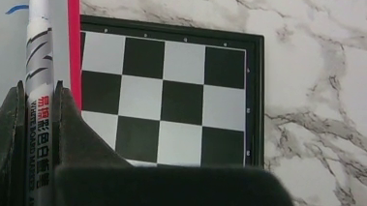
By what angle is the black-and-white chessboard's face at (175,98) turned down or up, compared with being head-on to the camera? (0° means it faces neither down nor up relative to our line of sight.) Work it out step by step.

Normal (right, down, forward): [0.27, -0.12, -0.96]
Result: Up by 8 deg.

